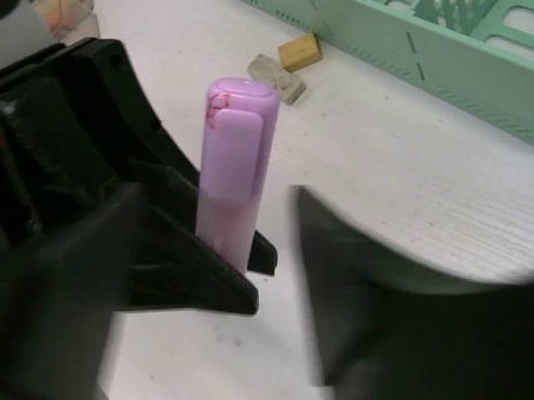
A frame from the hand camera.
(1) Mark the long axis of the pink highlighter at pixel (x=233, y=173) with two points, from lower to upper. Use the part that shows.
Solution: (x=221, y=270) and (x=245, y=79)
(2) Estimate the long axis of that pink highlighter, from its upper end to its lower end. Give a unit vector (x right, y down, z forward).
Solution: (-0.15, 0.75, 0.65)
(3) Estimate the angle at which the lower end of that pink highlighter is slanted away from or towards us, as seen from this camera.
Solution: away from us by 40 deg
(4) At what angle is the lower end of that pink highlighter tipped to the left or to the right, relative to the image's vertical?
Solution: to the left by 7 deg
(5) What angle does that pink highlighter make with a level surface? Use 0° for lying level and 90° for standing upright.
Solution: 41 deg
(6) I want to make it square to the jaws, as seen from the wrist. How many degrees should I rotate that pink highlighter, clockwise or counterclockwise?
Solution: turn it counterclockwise by 6 deg
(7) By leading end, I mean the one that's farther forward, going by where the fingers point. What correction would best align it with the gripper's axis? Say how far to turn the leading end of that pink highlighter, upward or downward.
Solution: turn it downward by 73 deg
